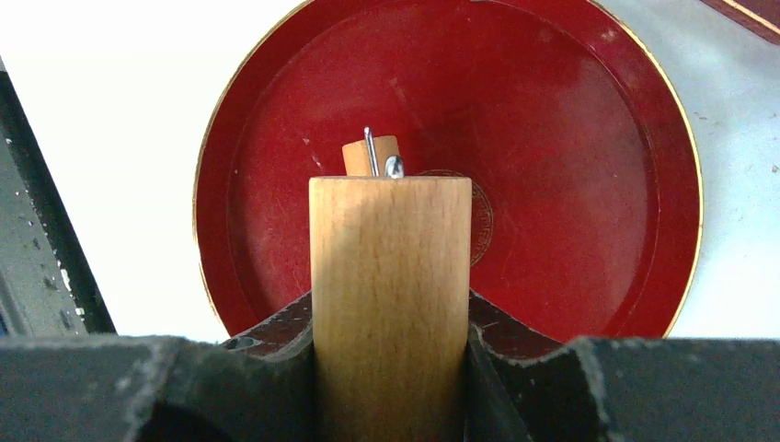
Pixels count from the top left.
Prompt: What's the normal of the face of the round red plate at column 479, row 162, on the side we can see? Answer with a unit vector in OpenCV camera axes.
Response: (-0.05, 0.13, -0.99)

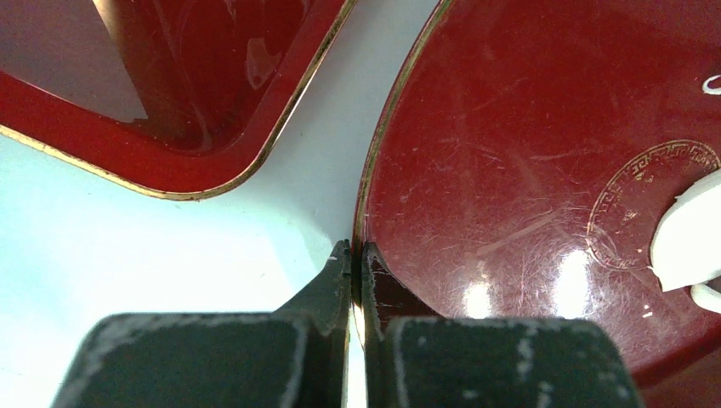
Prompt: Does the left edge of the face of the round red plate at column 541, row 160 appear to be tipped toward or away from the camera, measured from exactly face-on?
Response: toward

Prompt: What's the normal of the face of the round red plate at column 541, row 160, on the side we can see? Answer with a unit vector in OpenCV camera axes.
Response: (0.25, 0.37, -0.90)

